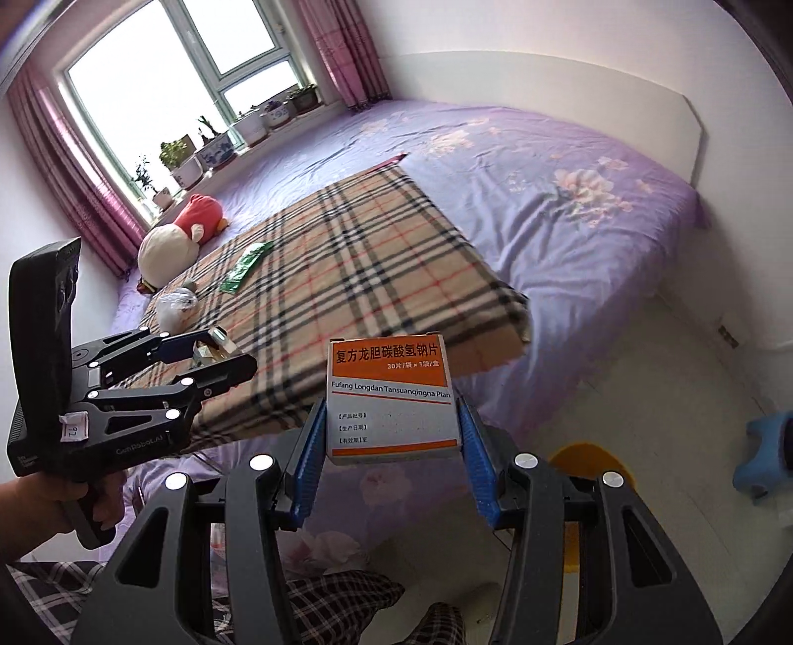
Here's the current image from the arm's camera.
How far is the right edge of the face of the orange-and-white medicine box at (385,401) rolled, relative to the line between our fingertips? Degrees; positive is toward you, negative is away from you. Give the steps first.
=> Normal (right, down, forward): (-0.04, -0.54, -0.84)
Line between the fingertips: (1.00, 0.00, 0.00)
Result: 2
